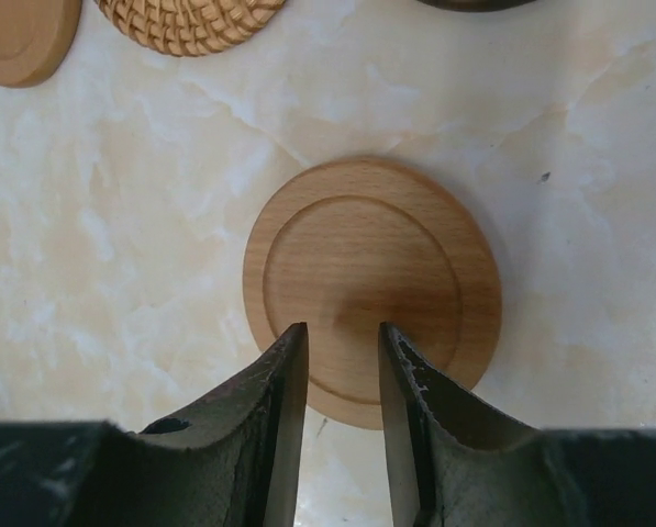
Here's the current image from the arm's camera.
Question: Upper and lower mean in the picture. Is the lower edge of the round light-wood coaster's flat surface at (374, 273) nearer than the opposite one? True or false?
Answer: false

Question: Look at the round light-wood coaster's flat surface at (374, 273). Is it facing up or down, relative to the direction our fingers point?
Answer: up

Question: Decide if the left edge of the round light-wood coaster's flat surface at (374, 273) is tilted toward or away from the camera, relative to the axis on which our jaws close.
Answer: away from the camera

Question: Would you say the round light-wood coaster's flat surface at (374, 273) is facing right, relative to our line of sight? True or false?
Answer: false

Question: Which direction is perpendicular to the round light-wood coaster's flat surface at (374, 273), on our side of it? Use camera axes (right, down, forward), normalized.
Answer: x=-0.47, y=0.24, z=-0.85

